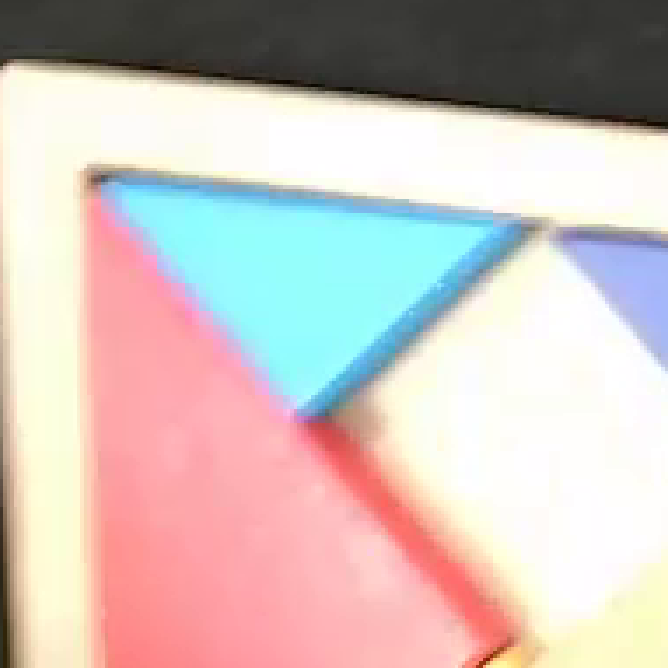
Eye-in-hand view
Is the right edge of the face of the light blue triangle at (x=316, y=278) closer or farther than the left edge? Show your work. Normal (right, down, forward): (-0.42, 0.09, -0.90)
Result: closer
